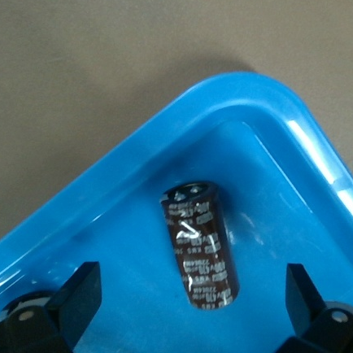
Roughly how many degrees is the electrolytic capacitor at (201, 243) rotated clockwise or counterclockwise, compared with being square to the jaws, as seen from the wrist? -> 12 deg CCW
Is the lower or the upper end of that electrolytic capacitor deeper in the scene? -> Lower
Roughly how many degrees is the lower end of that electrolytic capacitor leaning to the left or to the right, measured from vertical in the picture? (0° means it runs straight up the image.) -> 15 deg right
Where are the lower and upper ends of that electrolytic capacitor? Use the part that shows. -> (218, 308) and (185, 184)
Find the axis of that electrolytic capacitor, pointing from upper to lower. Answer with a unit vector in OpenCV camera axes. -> [0.25, 0.93, 0.27]
